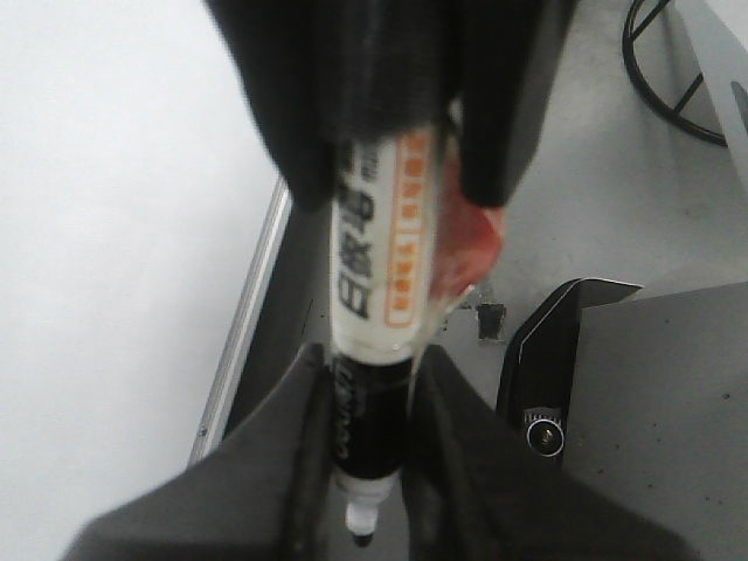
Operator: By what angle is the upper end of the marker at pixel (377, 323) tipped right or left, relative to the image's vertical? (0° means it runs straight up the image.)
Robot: 5° right
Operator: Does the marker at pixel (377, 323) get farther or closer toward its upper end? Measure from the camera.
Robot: closer
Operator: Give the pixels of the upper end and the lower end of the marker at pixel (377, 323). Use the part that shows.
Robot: (394, 123) and (358, 545)
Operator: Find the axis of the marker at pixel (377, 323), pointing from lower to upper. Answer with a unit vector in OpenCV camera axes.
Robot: (0.06, -0.80, -0.60)
